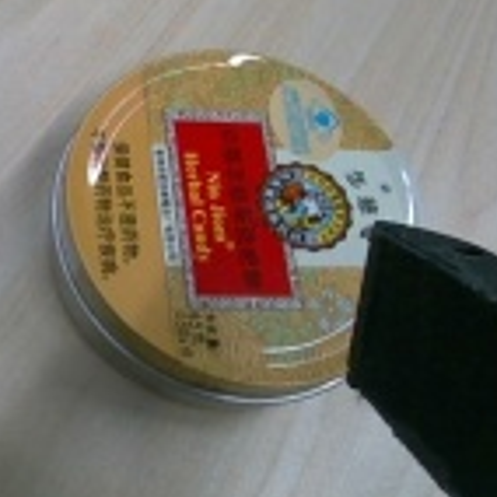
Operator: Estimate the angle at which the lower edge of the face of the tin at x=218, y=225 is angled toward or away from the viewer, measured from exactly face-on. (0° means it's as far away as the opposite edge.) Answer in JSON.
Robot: {"direction": "toward", "degrees": 25}
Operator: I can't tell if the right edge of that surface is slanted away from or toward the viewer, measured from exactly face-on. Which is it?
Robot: away
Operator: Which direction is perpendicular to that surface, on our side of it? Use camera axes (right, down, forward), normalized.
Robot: [0.37, -0.37, -0.85]
